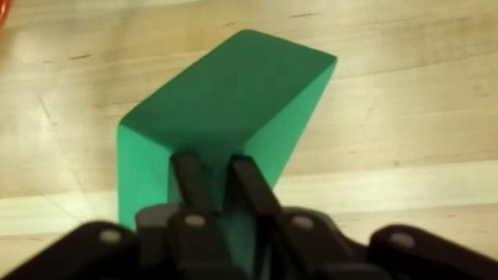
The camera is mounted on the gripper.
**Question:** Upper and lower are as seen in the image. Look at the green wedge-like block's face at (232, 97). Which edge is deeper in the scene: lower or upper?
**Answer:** The upper edge

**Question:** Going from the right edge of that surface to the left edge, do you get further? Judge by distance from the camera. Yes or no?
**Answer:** No

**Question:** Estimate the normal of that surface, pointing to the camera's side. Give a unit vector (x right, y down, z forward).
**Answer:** [0.12, -0.84, -0.53]

